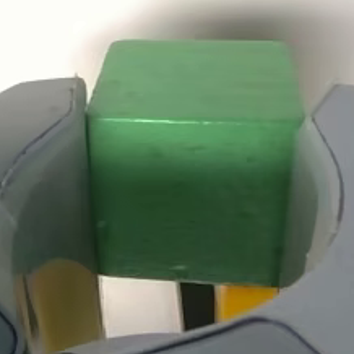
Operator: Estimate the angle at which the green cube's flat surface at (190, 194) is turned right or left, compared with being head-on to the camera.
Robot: left by 3 deg
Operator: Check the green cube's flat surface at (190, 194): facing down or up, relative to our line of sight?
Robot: down
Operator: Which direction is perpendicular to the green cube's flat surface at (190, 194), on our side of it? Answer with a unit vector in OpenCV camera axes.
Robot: (-0.07, 0.48, -0.87)
